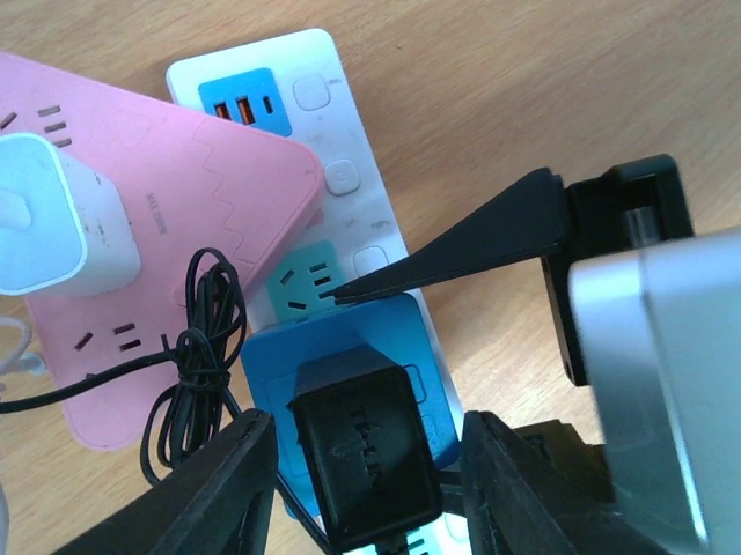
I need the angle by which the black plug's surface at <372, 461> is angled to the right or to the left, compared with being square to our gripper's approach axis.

right by 5 degrees

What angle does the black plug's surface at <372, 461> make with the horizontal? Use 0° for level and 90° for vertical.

8 degrees

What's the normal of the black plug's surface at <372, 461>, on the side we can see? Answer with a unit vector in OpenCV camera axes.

(0.07, -0.15, -0.99)

